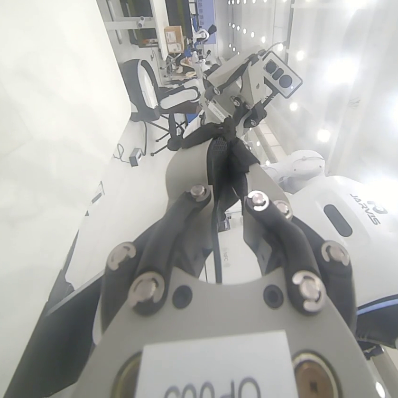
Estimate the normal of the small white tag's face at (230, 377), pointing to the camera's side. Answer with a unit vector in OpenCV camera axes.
x=-0.10, y=-0.70, z=-0.71
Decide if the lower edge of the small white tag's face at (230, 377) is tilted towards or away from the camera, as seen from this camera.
towards
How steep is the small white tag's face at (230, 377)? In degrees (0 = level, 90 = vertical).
87°
